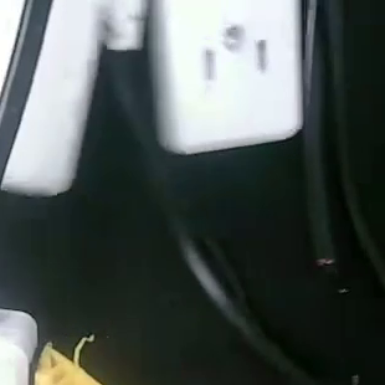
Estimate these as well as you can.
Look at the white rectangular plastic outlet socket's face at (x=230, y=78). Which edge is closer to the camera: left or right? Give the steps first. Normal (right, down, forward): [0.24, 0.12, -0.96]
Result: Left
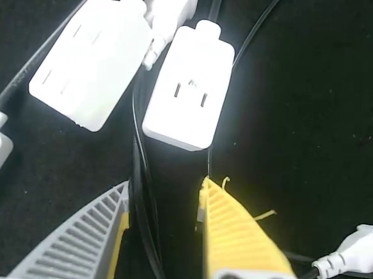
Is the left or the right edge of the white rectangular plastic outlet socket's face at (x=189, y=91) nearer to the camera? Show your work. Normal (right, down, forward): [0.23, -0.13, -0.96]
Result: Left
